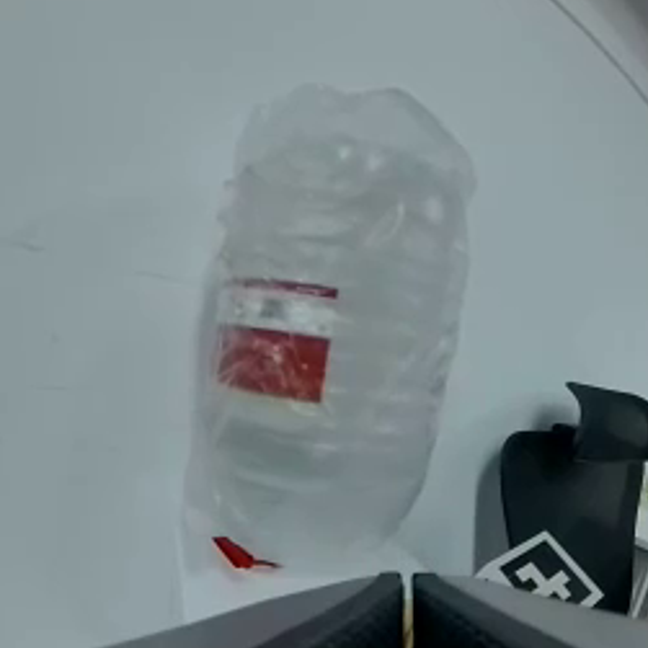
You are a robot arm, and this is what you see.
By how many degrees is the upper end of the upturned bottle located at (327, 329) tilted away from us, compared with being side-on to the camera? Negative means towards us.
0
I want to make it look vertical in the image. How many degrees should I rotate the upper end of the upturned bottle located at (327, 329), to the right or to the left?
turn it 10° left
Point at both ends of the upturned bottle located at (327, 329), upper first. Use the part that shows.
(380, 84) and (291, 567)
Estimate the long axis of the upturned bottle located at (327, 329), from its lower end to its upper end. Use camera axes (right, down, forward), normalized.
[0.18, -0.98, 0.02]
